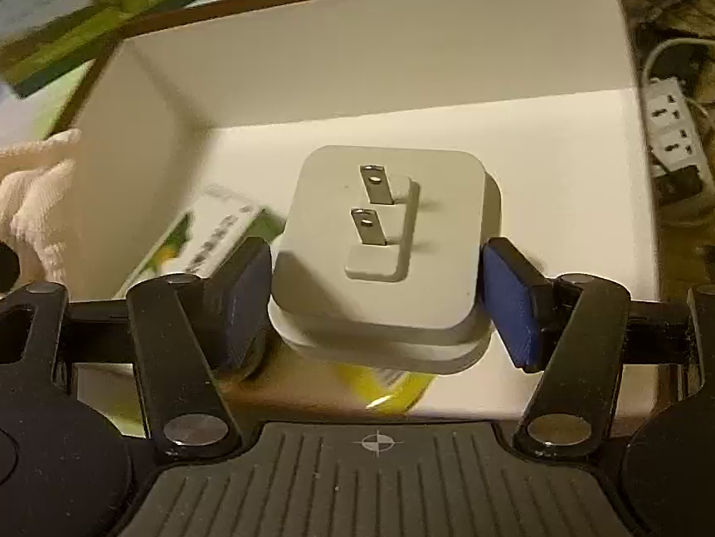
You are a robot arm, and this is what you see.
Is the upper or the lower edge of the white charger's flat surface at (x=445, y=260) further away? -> the upper edge
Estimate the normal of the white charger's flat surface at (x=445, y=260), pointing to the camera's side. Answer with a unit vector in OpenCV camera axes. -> (-0.17, -0.50, -0.85)
